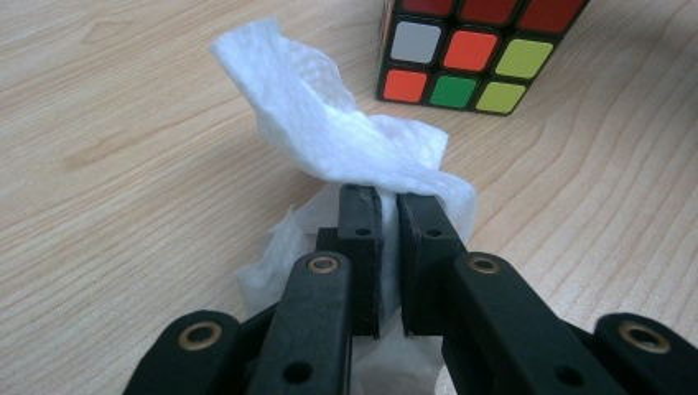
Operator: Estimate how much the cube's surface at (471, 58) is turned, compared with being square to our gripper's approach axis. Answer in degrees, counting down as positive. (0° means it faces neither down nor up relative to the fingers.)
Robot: 41
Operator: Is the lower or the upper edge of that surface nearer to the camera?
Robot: The upper edge
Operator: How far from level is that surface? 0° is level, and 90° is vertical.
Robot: 87 degrees
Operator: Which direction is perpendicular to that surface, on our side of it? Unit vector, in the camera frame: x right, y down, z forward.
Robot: [-0.09, 0.85, -0.53]
